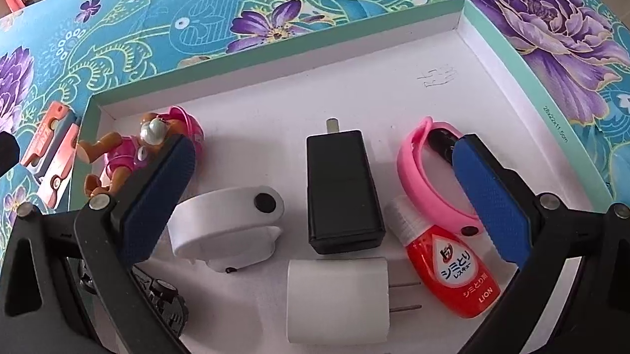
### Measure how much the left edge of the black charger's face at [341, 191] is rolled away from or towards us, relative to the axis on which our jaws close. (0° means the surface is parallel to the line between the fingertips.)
Away by 6°.

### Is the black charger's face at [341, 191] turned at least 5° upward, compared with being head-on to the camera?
Yep.

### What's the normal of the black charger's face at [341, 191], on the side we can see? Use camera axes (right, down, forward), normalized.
x=-0.11, y=-0.37, z=-0.92

